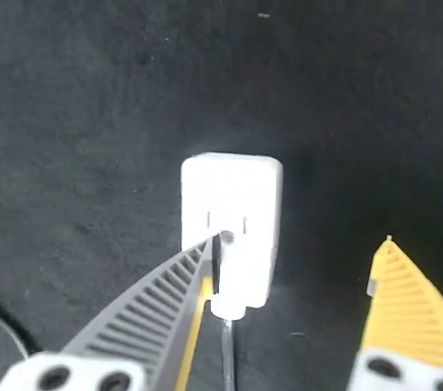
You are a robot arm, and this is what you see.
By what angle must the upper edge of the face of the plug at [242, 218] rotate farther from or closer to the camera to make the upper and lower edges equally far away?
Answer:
Turn it 18 deg farther from the camera.
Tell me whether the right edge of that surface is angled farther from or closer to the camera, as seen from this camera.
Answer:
Closer to the camera.
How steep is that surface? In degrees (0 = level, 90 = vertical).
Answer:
4 deg.
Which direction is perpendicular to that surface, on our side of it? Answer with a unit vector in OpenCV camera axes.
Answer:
(-0.20, 0.24, -0.95)
